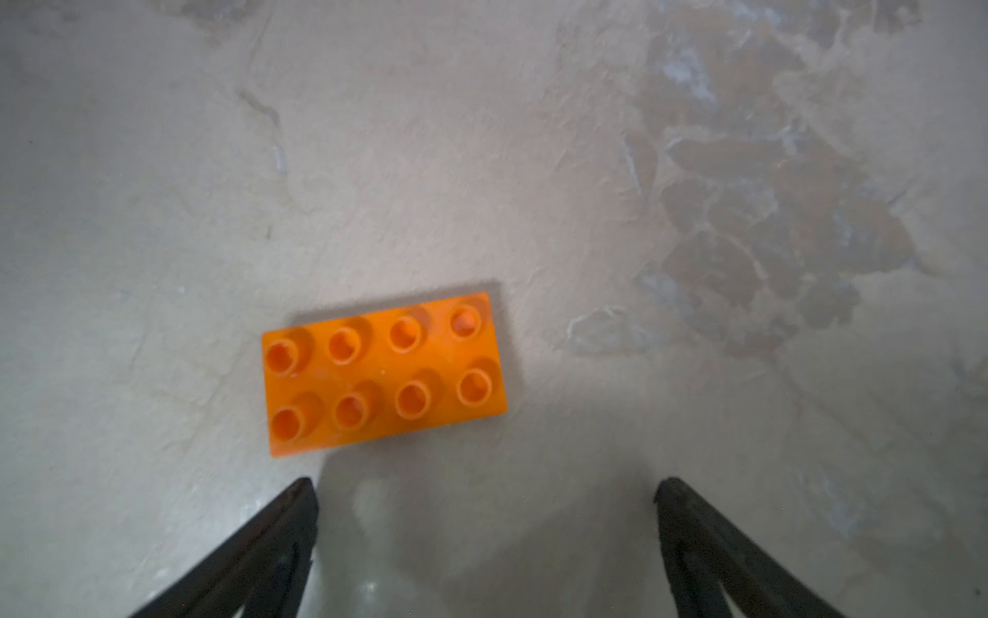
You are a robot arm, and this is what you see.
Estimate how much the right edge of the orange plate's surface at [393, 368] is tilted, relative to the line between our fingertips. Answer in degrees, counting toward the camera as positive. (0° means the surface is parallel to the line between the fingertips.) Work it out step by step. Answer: Normal (right, down, forward): x=0.06, y=-0.12, z=-0.99
Line between the fingertips: x=1.00, y=0.01, z=0.01
Result: -3
